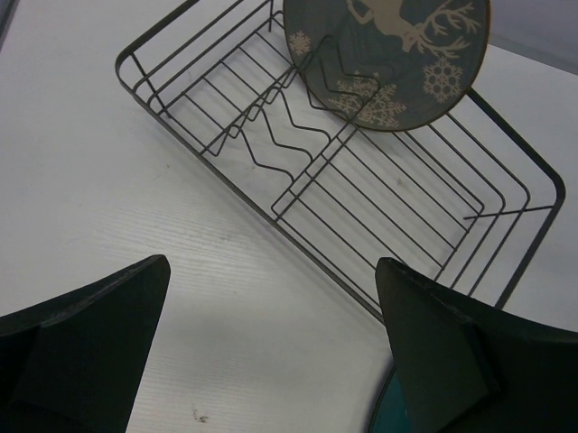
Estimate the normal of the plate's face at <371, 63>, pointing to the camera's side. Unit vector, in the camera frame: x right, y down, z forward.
(-0.54, 0.61, -0.58)

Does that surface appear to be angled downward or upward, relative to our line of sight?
down

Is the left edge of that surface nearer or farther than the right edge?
farther

